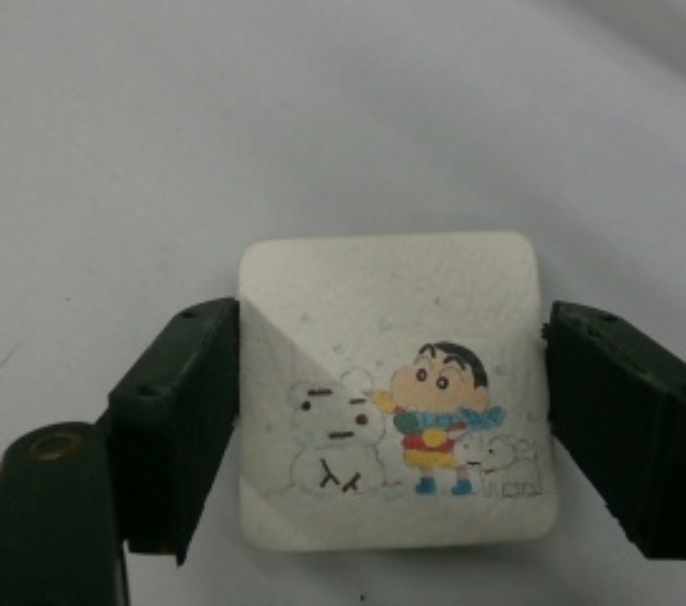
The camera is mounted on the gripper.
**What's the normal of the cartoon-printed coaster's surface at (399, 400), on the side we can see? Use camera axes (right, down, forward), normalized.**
[-0.01, -0.23, -0.97]

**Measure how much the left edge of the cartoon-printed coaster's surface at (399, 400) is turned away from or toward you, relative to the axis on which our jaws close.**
Away by 1°.

